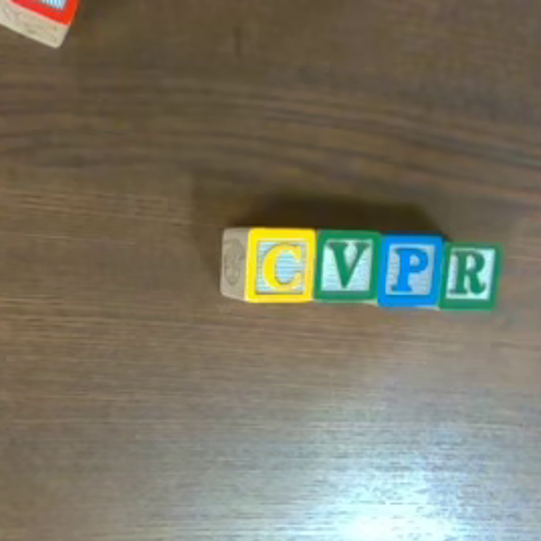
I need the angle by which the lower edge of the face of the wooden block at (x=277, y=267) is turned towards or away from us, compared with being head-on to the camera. Away by 5 degrees
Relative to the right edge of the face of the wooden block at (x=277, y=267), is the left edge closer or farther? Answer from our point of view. Closer
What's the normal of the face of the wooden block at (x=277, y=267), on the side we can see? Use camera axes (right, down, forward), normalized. (0.37, 0.08, -0.92)
